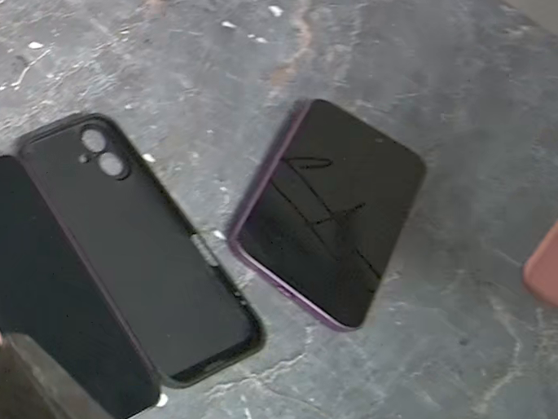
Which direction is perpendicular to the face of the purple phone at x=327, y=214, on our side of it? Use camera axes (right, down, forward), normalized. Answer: [0.58, -0.40, -0.70]
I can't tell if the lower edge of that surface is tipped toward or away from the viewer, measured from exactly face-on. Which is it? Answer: Toward.
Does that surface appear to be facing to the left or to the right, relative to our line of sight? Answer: Right.
